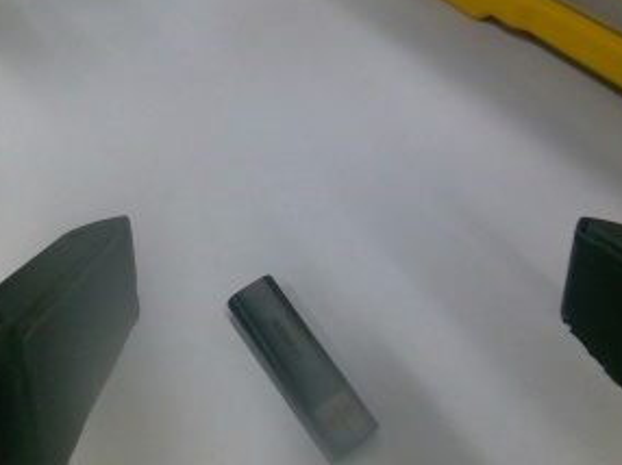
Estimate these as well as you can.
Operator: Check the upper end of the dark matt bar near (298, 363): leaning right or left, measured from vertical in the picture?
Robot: left
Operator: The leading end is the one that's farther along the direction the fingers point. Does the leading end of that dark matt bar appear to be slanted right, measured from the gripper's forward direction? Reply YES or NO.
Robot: NO
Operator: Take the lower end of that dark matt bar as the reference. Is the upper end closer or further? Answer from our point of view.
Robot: further
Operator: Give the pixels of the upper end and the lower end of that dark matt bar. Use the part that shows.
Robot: (247, 286) and (355, 447)
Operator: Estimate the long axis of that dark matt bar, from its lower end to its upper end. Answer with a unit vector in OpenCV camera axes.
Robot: (-0.58, -0.73, 0.37)
